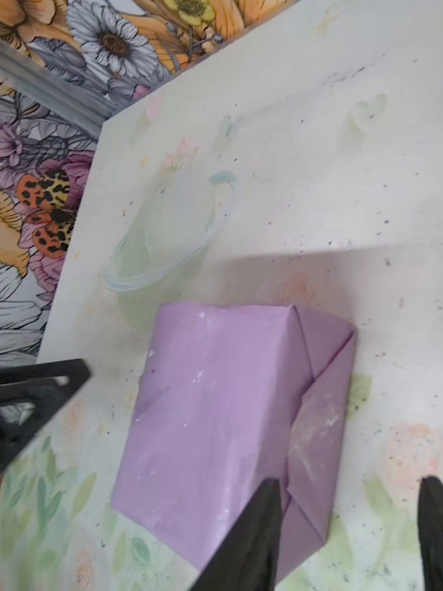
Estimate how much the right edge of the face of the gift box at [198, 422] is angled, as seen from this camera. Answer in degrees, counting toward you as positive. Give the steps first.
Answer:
Normal (right, down, forward): (-0.77, -0.25, -0.58)
Result: 54
